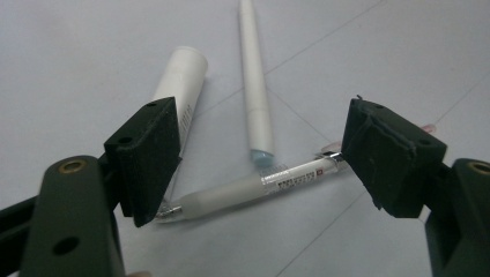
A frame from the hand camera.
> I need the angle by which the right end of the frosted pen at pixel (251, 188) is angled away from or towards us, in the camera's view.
3° away
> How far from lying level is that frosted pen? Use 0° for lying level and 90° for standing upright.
1°
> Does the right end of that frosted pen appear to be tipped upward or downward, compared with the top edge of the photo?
Up
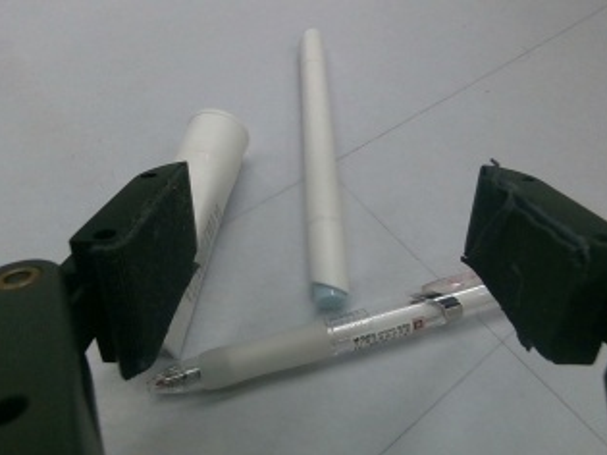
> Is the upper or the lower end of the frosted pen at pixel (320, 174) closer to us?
Lower
